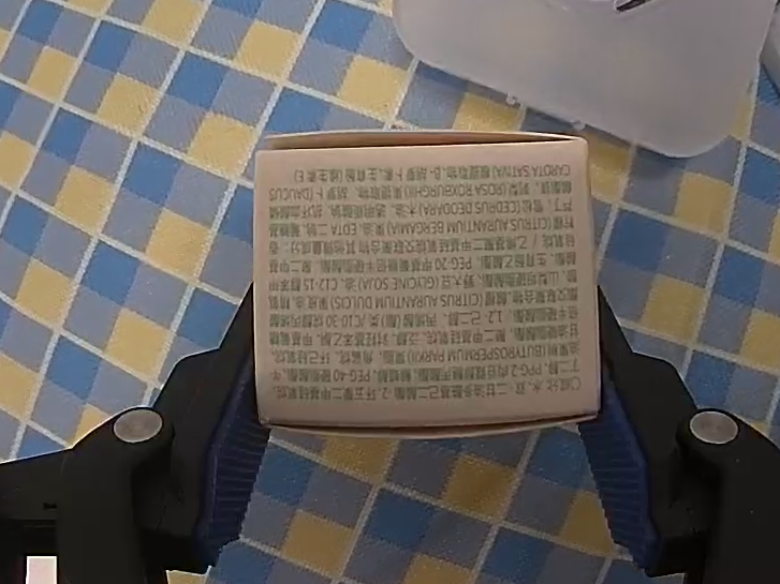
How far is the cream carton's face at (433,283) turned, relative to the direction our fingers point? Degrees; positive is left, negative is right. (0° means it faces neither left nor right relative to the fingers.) 0
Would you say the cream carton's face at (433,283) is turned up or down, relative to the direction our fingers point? Up
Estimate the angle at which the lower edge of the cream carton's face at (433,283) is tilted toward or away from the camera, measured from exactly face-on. 2 deg toward the camera
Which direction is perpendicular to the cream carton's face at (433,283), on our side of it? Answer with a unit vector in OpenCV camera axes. (-0.03, -0.02, -1.00)
